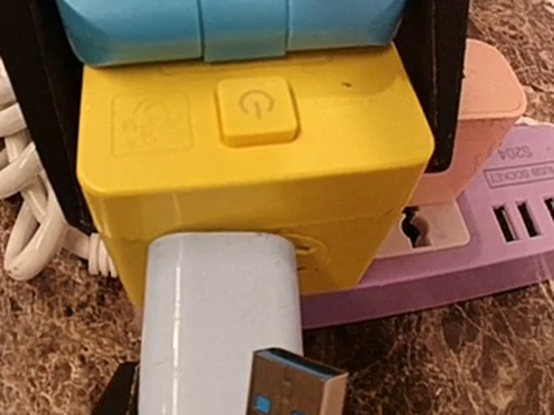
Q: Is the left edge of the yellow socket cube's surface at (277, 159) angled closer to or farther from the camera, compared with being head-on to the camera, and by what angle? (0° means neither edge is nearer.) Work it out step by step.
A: Normal (right, down, forward): (0.09, -0.37, -0.93)
Result: Closer to the camera by 6 deg
